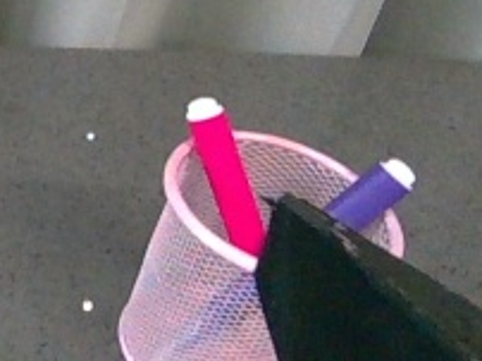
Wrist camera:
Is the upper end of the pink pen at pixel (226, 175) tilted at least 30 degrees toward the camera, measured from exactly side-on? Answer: No.
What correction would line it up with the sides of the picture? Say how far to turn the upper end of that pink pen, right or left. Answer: Turn it 19 degrees right.
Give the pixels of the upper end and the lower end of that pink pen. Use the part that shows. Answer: (199, 98) and (254, 255)
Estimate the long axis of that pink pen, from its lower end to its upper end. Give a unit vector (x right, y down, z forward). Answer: x=-0.27, y=-0.90, z=-0.35
